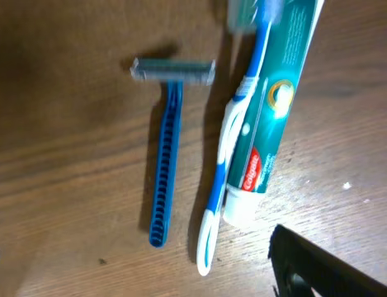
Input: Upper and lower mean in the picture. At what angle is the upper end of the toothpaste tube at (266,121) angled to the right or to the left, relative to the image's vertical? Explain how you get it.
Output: Ends: upper (303,0); lower (234,225)
Result: 17 degrees right.
